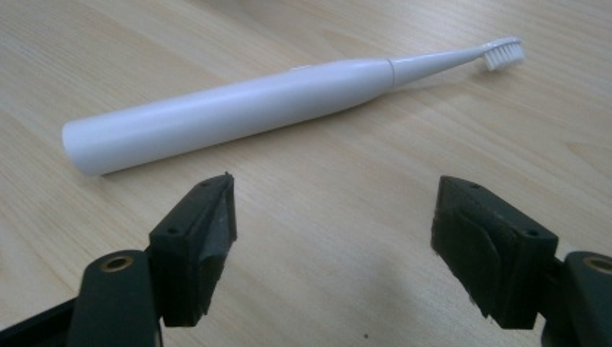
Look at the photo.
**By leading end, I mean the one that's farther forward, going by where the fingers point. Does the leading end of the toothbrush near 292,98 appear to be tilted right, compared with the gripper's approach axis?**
Yes

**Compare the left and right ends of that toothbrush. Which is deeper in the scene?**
The right end

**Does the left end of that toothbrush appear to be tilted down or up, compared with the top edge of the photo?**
Down

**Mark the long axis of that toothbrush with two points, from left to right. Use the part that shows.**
67,154 and 522,41

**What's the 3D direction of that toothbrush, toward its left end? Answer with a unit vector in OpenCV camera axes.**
x=-0.93, y=0.28, z=-0.21

